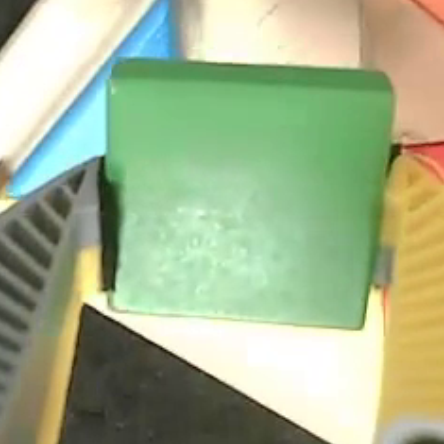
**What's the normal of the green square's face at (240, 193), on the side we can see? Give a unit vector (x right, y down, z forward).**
[-0.03, 0.42, -0.91]

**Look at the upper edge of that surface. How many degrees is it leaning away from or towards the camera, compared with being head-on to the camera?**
Towards the camera by 23 degrees.

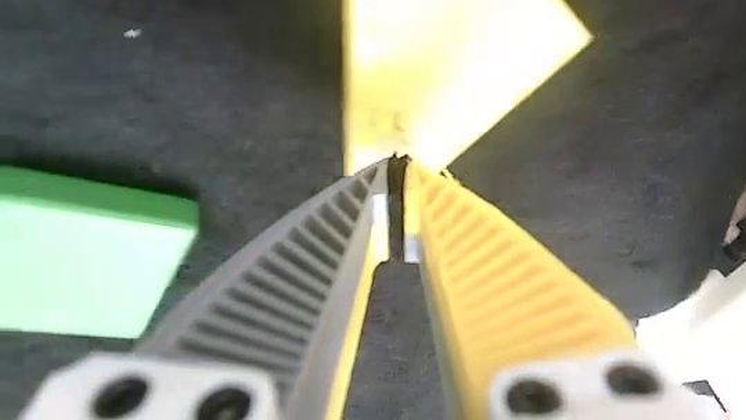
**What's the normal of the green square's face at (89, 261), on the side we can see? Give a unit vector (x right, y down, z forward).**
[0.24, 0.72, -0.65]

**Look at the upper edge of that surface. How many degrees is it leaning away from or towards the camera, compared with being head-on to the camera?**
Towards the camera by 50 degrees.

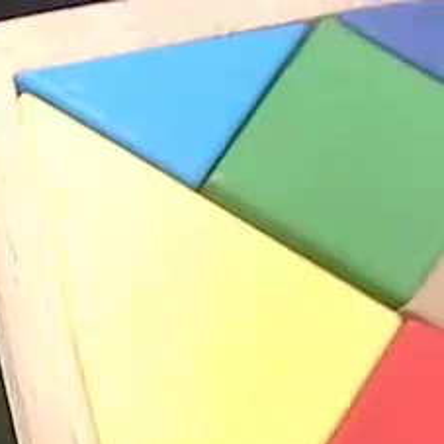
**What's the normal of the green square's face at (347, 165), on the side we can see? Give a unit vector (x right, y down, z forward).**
[0.34, -0.40, -0.85]

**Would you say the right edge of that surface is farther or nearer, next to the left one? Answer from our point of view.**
Farther.

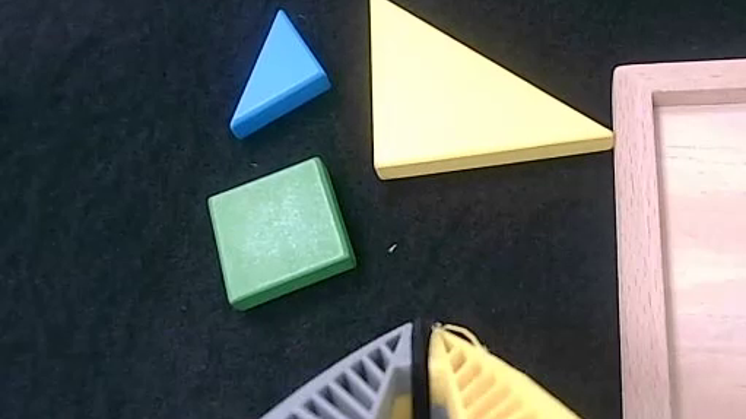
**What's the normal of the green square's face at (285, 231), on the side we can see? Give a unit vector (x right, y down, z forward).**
[-0.24, -0.45, -0.86]

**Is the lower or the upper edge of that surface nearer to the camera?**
The lower edge.

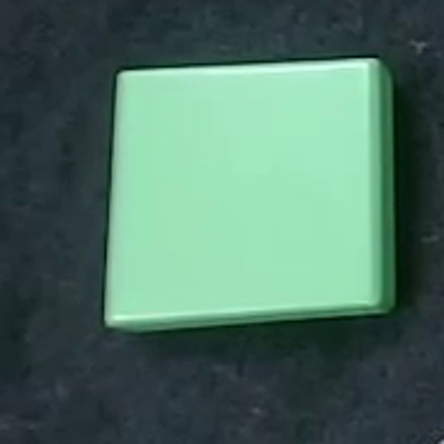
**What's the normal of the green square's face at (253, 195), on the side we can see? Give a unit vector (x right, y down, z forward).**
[-0.36, -0.18, -0.91]

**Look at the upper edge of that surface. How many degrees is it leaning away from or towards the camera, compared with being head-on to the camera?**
Away from the camera by 13 degrees.

